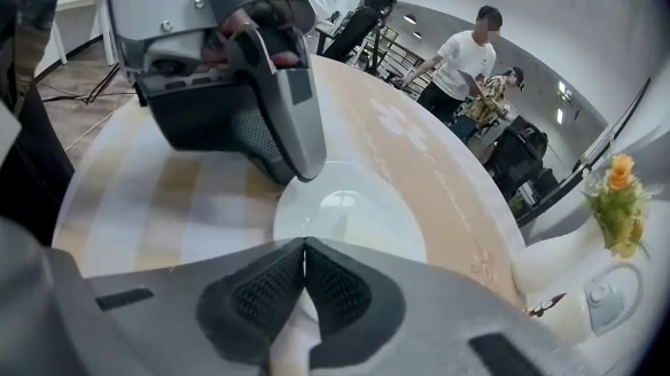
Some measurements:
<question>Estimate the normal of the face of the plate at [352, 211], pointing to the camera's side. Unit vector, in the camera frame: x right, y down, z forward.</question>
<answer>[0.48, -0.52, -0.71]</answer>
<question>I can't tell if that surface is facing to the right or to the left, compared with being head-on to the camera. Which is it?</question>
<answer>To the right</answer>
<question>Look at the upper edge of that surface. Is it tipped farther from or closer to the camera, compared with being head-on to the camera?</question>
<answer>Farther from the camera</answer>
